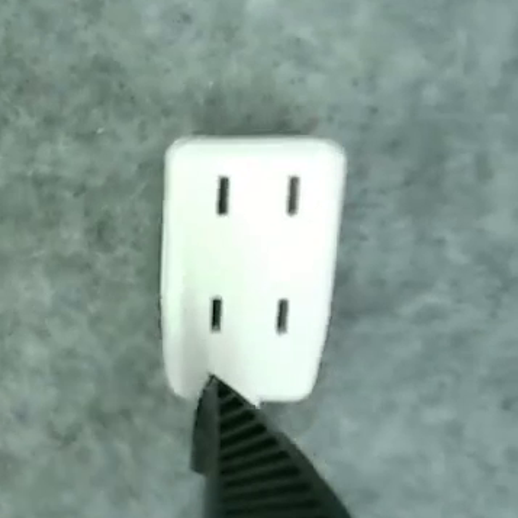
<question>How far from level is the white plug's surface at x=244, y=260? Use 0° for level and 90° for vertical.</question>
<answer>3°</answer>
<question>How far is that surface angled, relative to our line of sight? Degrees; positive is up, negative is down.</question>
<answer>-10</answer>
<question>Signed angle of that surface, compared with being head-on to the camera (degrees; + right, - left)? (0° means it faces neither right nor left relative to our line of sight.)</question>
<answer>10</answer>
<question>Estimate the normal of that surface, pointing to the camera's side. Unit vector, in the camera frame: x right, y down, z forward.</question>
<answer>(0.20, 0.16, -0.97)</answer>
